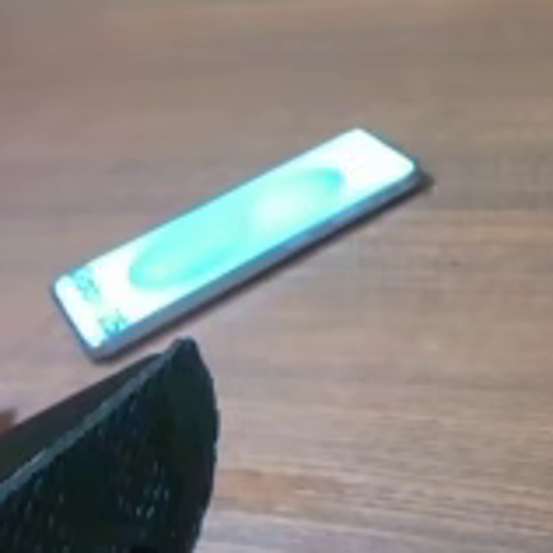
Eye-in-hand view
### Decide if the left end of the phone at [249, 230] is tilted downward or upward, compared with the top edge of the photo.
down

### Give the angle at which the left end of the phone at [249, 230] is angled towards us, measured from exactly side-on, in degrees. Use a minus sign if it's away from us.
7

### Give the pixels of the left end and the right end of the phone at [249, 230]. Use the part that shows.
[69, 324] and [408, 147]

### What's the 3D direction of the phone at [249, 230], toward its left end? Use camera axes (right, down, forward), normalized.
x=-0.87, y=0.48, z=-0.12

